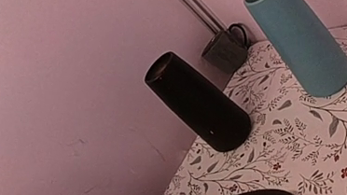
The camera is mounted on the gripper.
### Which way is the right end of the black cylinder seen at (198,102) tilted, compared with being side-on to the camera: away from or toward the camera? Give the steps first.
Ends: right (243,142); left (153,63)
Axis, left to right (right, down, forward): x=0.71, y=0.61, z=0.35
Result: away

